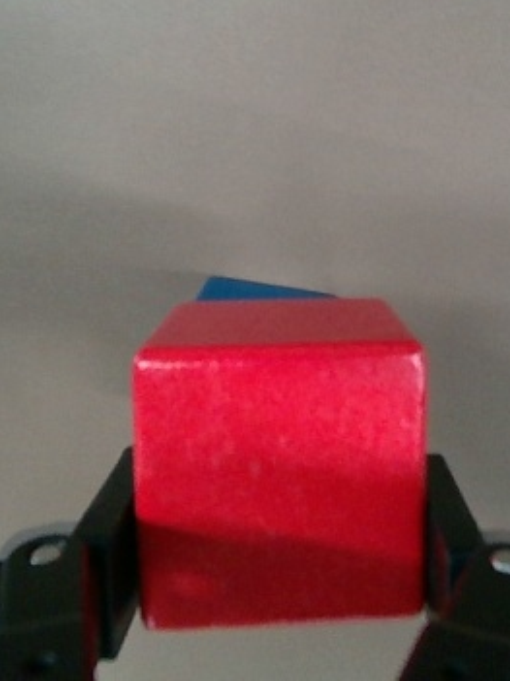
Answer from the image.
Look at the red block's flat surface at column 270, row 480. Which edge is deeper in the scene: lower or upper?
Lower.
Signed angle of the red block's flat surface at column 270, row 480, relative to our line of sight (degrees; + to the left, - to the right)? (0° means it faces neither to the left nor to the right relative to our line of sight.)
5
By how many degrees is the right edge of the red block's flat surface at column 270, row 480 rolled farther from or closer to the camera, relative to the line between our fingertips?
0 degrees.
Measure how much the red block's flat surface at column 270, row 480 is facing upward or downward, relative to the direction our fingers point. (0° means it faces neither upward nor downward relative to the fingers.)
Up by 3 degrees.
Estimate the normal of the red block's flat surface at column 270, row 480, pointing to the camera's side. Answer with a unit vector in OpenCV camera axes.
(-0.10, 0.23, -0.97)
